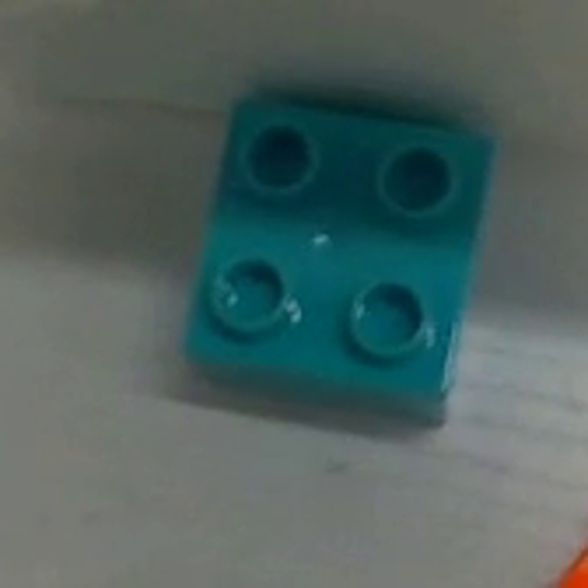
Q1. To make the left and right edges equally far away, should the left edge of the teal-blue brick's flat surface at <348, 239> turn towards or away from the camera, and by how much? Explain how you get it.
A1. Normal (right, down, forward): x=-0.10, y=-0.22, z=-0.97
Result: Turn it towards the camera by 4°

